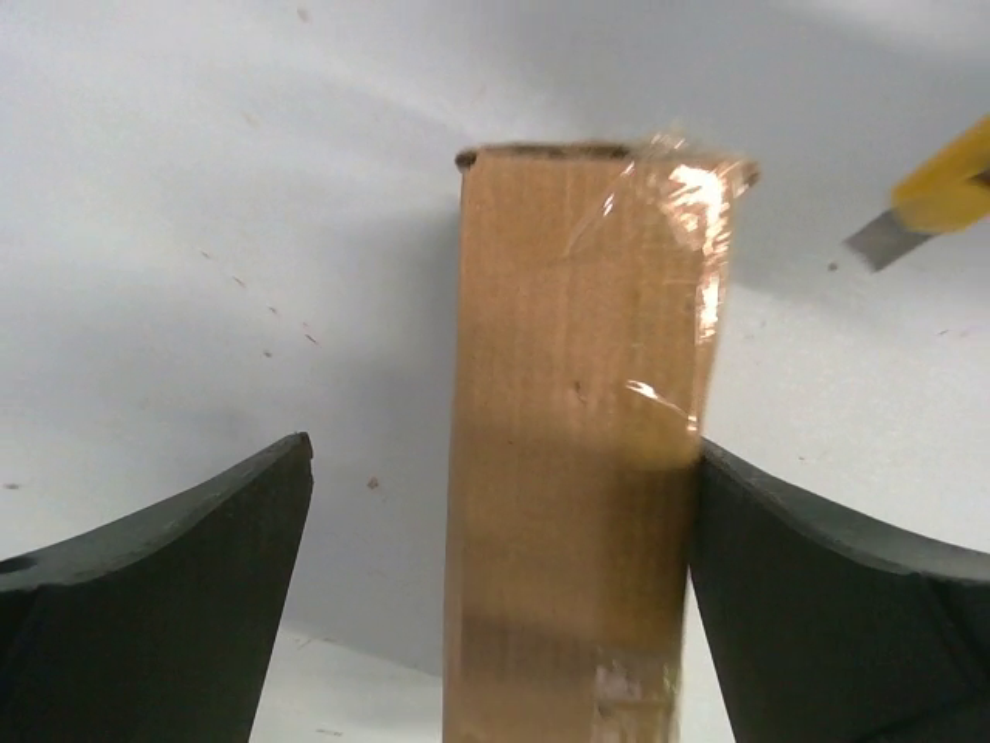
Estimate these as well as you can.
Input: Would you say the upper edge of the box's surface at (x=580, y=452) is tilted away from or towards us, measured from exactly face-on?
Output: Towards us
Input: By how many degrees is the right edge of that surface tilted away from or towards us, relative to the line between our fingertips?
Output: 0°
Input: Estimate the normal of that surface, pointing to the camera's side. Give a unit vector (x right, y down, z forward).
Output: x=-0.01, y=0.12, z=-0.99
